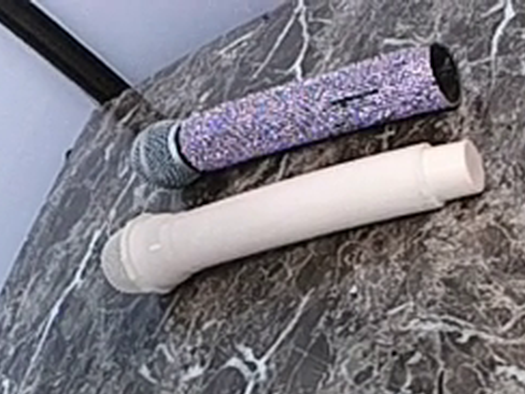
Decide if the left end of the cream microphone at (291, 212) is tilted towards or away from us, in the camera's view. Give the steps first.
Ends: left (104, 271); right (482, 166)
Axis, right to left (right, down, forward): [-0.80, 0.26, 0.55]
Result: away
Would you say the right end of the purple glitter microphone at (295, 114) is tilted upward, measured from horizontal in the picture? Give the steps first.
Ends: right (458, 72); left (137, 169)
Result: yes
